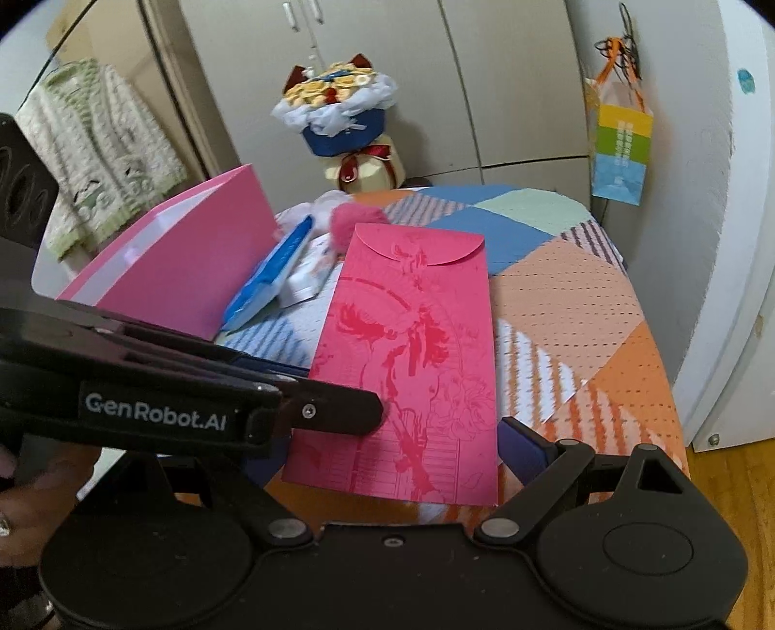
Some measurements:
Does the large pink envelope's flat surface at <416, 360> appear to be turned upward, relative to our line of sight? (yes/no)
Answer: Yes.
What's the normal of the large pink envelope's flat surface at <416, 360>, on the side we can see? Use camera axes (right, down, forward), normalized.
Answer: [-0.02, -0.66, -0.75]
